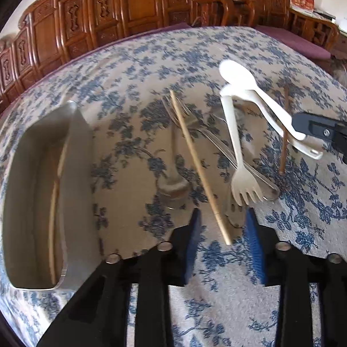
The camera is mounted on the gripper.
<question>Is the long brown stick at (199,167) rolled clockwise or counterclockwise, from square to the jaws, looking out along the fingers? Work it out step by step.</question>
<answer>Ends: upper (170,90); lower (230,244)
Axis, lower to upper (right, down, forward): x=-0.24, y=-0.82, z=0.51
Fingers: x=0.26, y=-0.29, z=0.92
Result: counterclockwise</answer>
